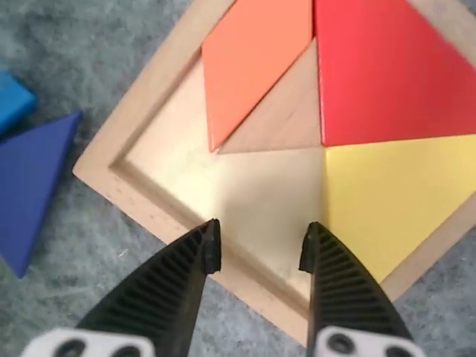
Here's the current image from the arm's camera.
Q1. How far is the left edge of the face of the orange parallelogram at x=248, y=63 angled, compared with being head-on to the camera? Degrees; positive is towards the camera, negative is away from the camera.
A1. 0

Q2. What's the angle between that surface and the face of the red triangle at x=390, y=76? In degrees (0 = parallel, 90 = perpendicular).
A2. 1°

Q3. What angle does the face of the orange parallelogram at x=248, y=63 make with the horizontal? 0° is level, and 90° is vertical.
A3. 2°

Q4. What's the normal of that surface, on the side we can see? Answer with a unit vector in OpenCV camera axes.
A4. (-0.03, 0.17, -0.98)

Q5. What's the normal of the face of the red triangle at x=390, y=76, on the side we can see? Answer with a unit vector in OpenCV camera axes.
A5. (-0.05, 0.18, -0.98)

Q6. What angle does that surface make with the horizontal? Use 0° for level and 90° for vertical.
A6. 1°

